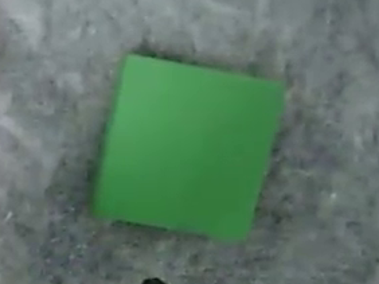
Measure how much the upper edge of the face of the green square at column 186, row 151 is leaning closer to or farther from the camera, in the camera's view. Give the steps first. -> Normal (right, down, forward): x=0.30, y=0.06, z=-0.95
Result: 5° closer.
